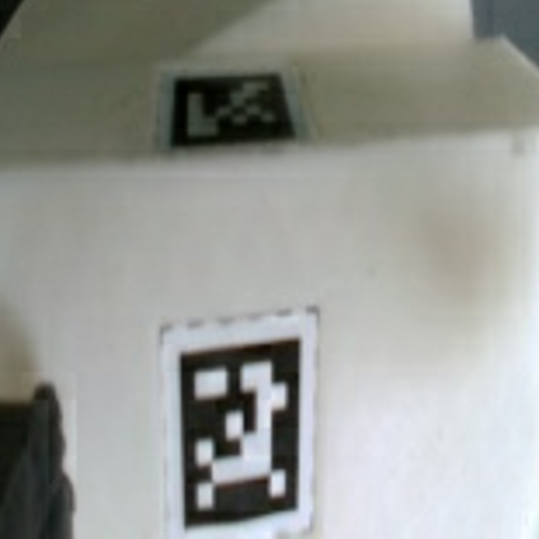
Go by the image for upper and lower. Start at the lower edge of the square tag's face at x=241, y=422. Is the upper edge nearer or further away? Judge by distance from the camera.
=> Nearer
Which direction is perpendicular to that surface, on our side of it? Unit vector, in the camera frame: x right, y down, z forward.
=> x=0.11, y=0.48, z=-0.87
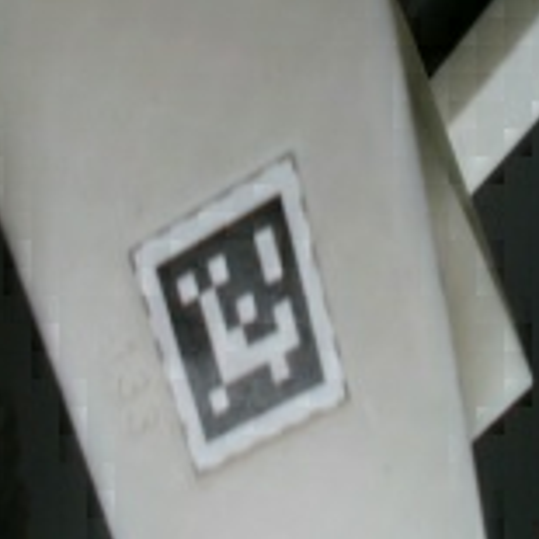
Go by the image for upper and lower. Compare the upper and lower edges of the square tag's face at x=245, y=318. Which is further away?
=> Lower
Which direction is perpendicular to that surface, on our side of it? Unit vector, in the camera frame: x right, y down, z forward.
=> x=-0.02, y=0.49, z=-0.87
